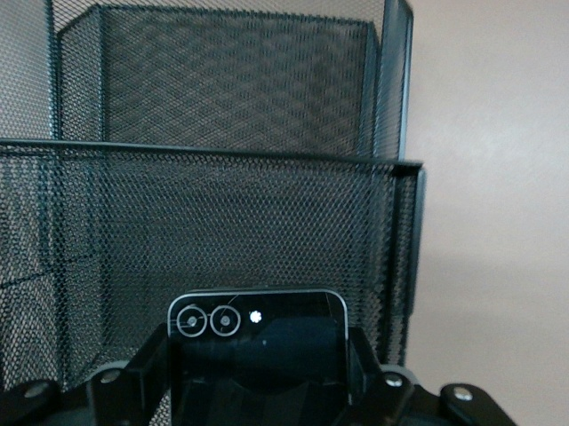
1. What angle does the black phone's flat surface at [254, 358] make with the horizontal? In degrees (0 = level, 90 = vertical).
10°
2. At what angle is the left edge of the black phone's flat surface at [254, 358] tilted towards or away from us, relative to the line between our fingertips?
0°
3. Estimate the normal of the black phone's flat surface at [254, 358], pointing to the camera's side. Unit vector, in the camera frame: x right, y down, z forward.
(0.00, -0.07, -1.00)
